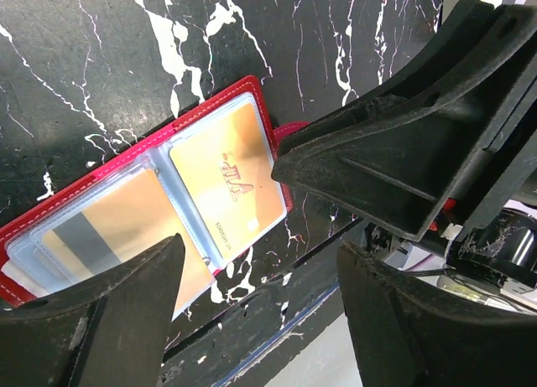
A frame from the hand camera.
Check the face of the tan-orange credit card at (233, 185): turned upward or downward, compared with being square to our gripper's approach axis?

up

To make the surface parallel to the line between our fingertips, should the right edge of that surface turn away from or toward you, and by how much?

turn it 41° toward me

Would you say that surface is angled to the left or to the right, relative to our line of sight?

right

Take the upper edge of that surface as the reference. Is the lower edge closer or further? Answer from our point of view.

further

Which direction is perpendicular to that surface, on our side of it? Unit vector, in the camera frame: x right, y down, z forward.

[0.66, 0.34, -0.67]

